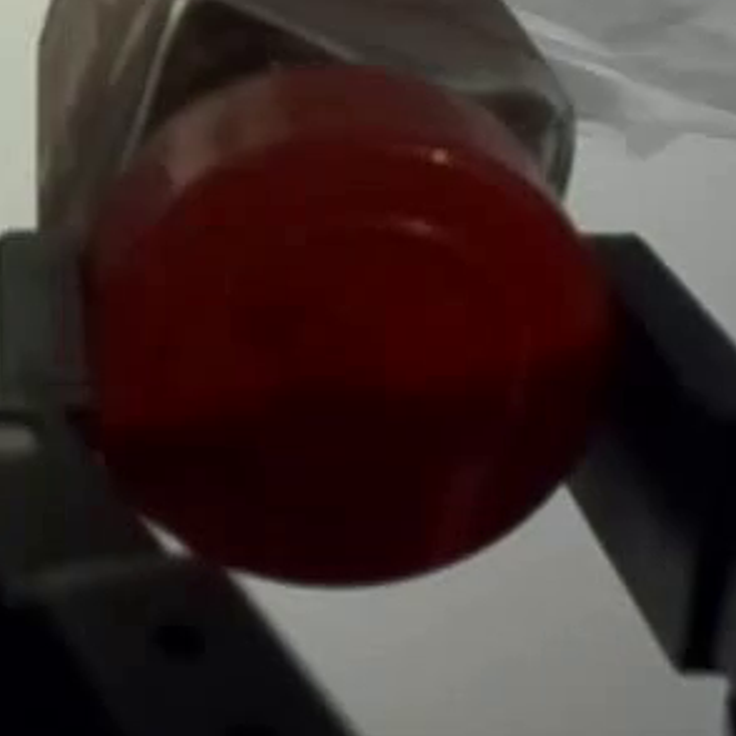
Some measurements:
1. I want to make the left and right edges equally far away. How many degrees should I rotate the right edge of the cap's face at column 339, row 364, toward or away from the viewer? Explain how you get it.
Normal (right, down, forward): x=0.21, y=0.41, z=-0.89
Result: Turn it 12° toward the viewer
